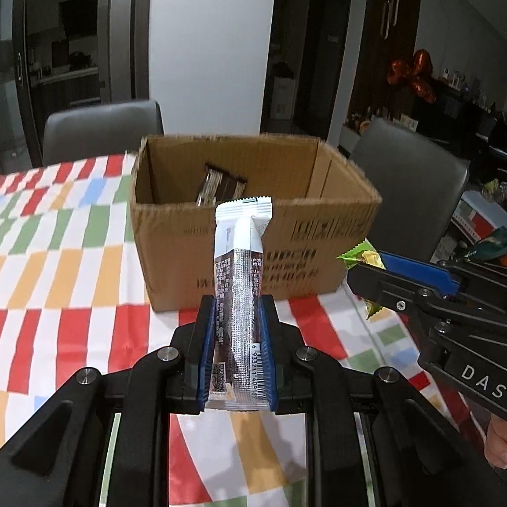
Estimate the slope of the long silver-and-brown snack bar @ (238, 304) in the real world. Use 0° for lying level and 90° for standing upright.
19°

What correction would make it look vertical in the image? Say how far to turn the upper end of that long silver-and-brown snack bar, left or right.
turn it 1° left

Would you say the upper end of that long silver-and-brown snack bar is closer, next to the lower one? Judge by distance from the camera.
no

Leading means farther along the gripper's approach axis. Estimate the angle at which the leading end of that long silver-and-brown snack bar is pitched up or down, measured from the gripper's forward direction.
44° up

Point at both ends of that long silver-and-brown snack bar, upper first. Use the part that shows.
(240, 196) and (235, 410)

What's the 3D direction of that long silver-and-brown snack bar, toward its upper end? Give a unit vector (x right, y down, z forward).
(-0.01, -0.89, 0.45)

